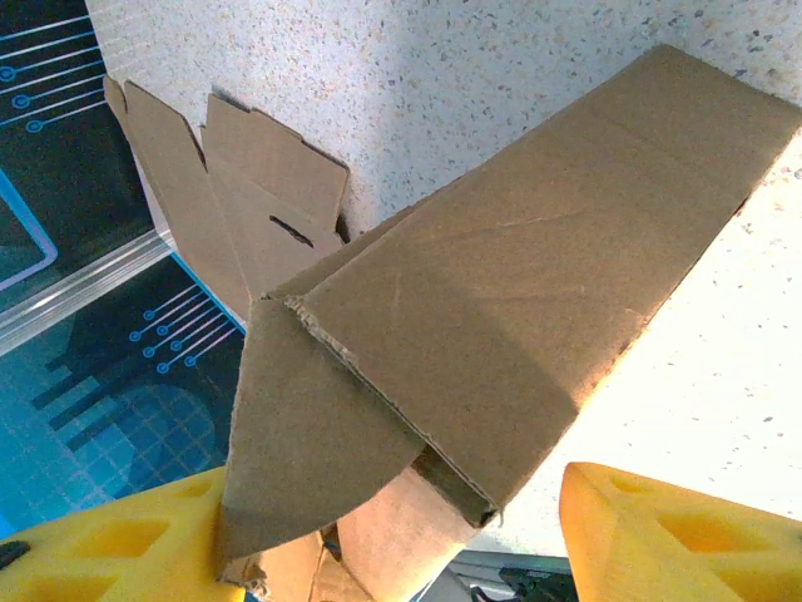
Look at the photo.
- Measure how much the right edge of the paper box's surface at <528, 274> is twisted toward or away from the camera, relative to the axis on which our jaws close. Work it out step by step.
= Normal (right, down, forward): (0.13, -0.54, -0.83)
Line between the fingertips: (1.00, -0.01, -0.01)
Result: Away from the camera by 8°.
